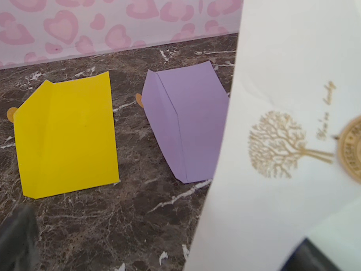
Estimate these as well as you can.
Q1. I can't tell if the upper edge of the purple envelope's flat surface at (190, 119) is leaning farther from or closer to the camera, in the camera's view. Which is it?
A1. farther

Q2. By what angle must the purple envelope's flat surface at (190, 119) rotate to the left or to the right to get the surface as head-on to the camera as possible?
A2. turn it 3 deg left

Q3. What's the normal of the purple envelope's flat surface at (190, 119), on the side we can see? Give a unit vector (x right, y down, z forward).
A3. [0.02, -0.62, -0.79]

